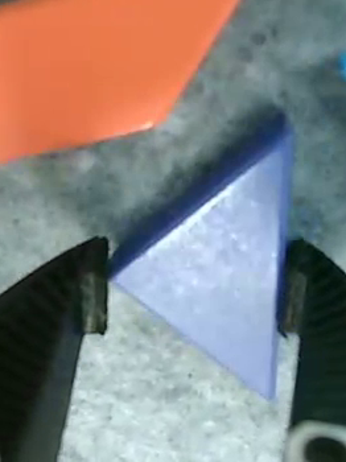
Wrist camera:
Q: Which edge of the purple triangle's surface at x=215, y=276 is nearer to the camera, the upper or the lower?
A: upper
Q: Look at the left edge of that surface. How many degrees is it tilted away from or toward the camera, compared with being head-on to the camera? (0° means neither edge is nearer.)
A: away by 2 degrees
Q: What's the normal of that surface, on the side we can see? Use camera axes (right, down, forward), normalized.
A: x=-0.09, y=0.57, z=-0.82
